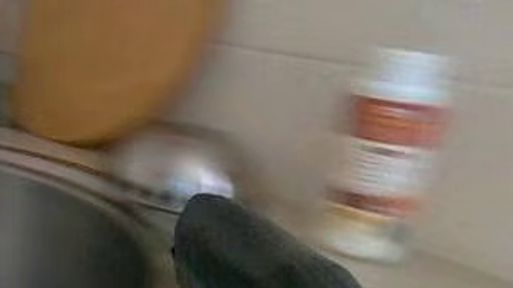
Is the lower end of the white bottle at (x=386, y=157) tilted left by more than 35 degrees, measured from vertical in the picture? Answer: no
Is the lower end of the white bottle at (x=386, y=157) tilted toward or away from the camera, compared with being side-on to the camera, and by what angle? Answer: away by 5 degrees
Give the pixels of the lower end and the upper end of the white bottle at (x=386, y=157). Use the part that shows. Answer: (x=356, y=257) and (x=417, y=51)
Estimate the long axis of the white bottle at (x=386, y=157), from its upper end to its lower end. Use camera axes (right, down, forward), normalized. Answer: x=-0.21, y=0.97, z=0.09
